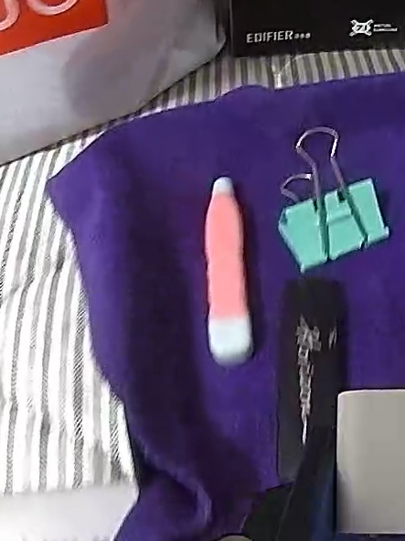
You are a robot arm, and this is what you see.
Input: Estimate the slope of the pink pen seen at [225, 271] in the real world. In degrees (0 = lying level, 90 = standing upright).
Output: 1°
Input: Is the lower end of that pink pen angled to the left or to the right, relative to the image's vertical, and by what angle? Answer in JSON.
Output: {"direction": "right", "degrees": 2}
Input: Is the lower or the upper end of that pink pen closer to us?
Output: The lower end
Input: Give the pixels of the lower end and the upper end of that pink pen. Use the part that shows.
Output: [231, 365] and [223, 177]
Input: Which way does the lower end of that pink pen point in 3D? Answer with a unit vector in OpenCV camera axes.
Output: x=0.01, y=0.81, z=-0.58
